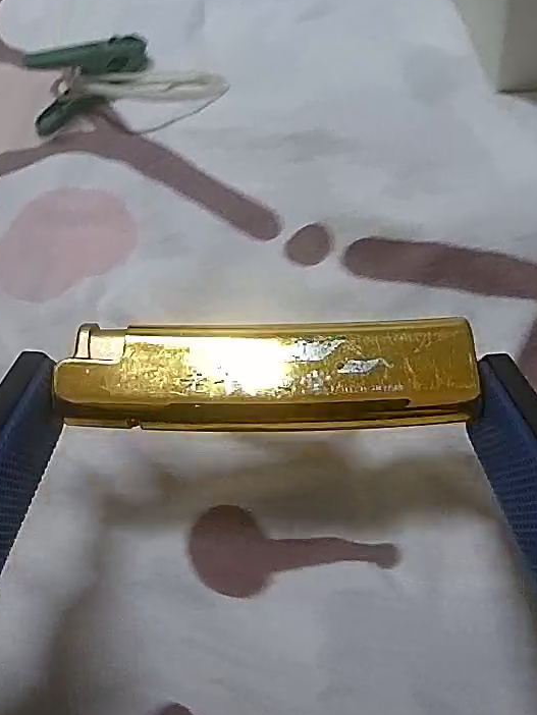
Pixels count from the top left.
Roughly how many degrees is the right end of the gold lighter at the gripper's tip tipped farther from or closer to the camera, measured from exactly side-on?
1° closer to the camera
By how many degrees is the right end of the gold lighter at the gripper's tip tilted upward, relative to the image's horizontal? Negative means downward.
1
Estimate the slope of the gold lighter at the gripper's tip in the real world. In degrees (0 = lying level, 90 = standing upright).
5°
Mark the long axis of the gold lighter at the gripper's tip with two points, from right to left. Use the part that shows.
478,370 and 52,375
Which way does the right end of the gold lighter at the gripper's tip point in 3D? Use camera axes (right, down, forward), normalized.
(1.00, -0.01, -0.02)
